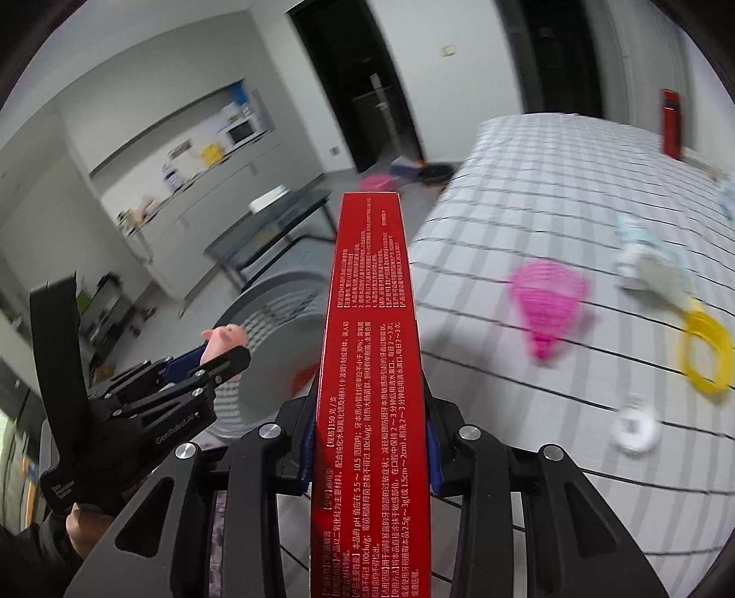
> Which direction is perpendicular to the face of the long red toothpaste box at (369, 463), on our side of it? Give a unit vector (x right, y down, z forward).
x=-0.01, y=-0.68, z=-0.73
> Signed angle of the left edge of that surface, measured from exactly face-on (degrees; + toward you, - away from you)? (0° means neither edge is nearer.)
0
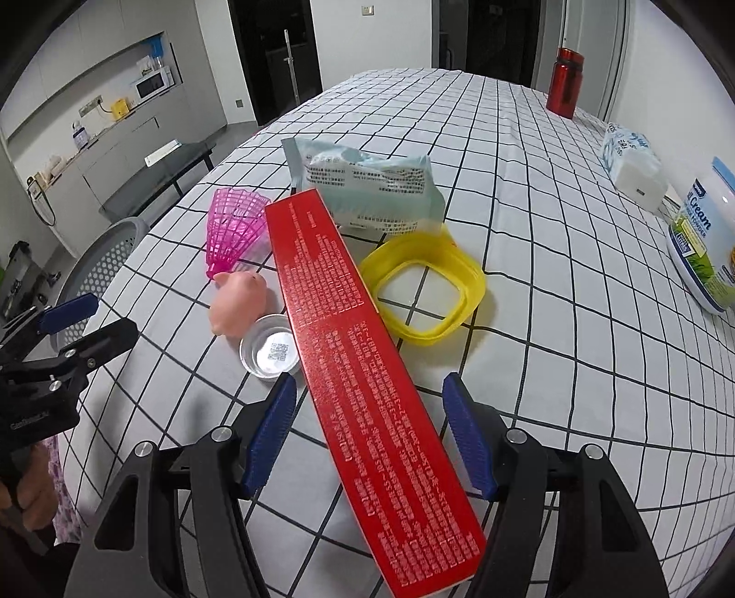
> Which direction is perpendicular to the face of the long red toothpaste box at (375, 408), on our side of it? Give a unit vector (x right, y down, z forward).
x=-0.09, y=-0.56, z=-0.82
